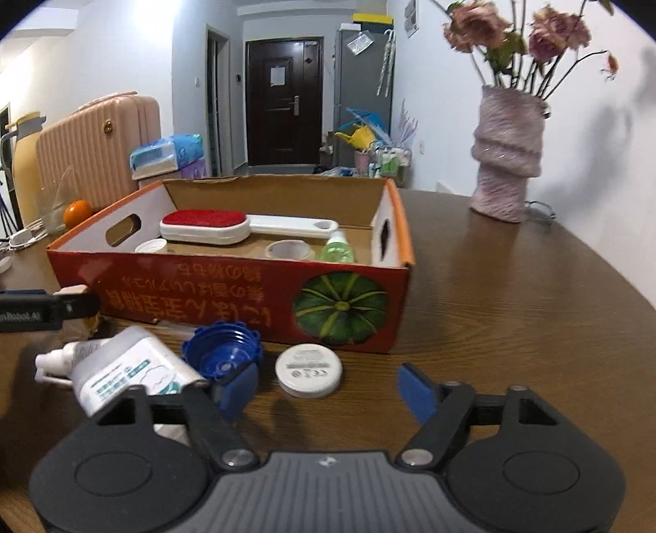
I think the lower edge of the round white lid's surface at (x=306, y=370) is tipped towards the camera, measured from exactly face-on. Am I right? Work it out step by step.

Normal (right, down, forward): (0.03, -0.84, -0.55)
Result: yes

